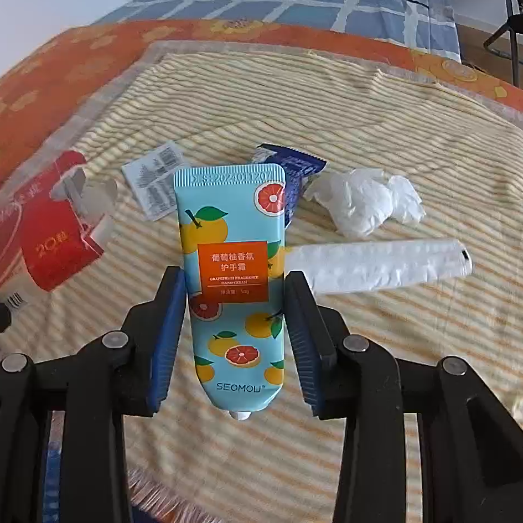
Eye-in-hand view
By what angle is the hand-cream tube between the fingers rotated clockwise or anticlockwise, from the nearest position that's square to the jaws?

2° anticlockwise

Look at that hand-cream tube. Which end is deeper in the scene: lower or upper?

The lower end

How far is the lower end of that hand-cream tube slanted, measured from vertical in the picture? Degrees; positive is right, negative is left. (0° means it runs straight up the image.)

2

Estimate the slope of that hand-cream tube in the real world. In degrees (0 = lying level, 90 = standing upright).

48°

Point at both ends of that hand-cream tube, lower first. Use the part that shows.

<238, 419> and <231, 165>

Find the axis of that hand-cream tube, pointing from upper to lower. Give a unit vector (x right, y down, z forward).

(0.01, 0.94, 0.35)

